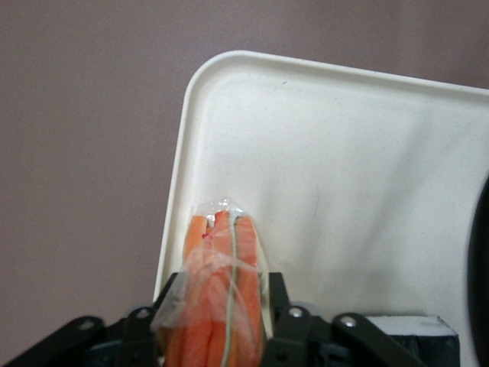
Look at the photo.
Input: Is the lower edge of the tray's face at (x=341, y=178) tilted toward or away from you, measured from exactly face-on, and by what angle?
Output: 2 degrees away.
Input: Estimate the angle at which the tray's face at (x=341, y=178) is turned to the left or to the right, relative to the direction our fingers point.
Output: 3 degrees left.
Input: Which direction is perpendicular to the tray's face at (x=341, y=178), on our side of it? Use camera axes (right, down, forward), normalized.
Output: x=-0.07, y=0.06, z=-1.00
